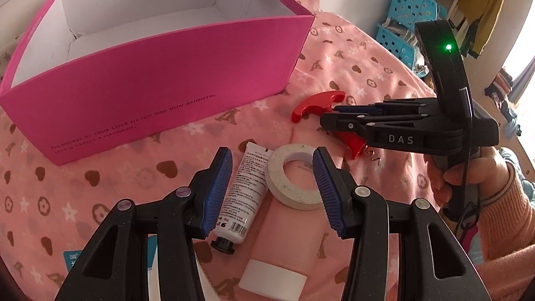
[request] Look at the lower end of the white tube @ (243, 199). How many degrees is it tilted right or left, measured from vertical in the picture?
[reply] 19 deg left.
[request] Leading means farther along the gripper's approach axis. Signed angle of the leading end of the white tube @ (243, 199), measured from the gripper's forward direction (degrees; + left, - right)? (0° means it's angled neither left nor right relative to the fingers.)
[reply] -13
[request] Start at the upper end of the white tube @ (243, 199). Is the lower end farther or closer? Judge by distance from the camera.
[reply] Closer.
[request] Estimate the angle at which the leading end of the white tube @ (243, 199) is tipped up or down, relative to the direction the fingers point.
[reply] 19 deg up.
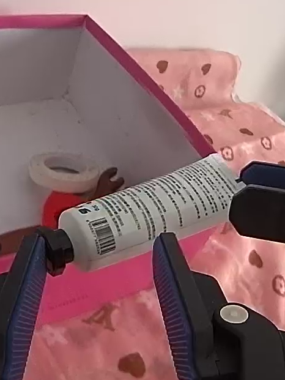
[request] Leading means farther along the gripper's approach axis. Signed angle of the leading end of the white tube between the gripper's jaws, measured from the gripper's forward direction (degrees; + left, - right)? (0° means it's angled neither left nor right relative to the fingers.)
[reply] -58
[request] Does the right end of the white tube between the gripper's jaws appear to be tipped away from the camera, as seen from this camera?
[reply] Yes.
